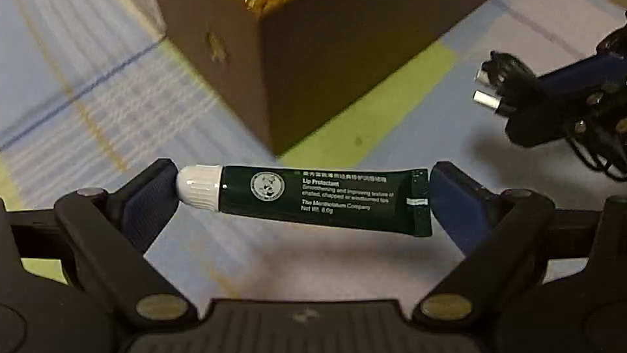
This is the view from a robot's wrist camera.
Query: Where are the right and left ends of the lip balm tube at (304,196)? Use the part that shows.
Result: (433,203) and (176,183)
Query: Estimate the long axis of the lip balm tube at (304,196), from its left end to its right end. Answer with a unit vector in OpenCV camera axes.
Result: (1.00, 0.08, 0.04)
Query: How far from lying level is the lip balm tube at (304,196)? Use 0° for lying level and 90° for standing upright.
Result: 3°
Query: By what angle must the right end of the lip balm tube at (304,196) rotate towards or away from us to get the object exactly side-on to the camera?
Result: turn it towards us by 2°
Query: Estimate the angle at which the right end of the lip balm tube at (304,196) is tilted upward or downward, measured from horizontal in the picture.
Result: down by 5°
